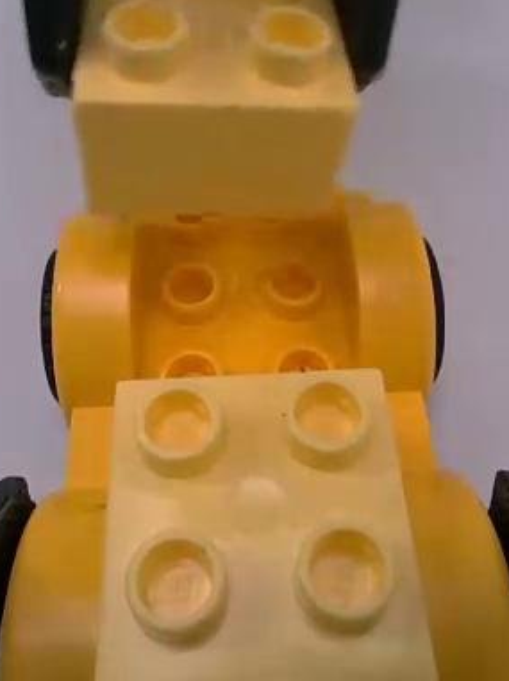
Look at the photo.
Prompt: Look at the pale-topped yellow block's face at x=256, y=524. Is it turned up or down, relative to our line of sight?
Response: up

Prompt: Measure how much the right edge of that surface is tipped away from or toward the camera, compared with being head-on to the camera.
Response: 1° toward

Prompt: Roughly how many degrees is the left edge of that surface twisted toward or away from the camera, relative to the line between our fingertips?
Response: 0°

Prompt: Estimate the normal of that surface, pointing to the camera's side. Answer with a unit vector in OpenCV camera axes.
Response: x=-0.01, y=-0.53, z=-0.85

